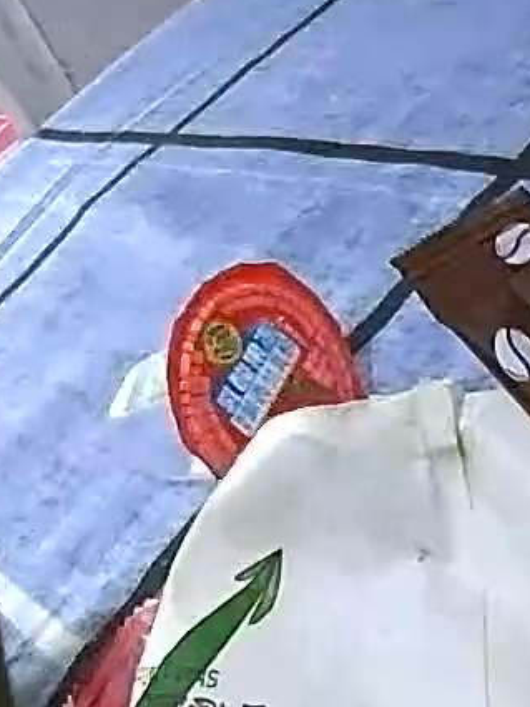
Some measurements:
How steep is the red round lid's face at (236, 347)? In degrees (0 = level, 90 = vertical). 75 deg
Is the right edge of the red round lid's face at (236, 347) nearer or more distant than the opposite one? more distant
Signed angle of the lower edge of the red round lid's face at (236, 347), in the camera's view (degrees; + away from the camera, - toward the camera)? -14
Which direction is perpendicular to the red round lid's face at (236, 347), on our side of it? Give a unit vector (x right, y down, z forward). [0.61, -0.19, -0.77]
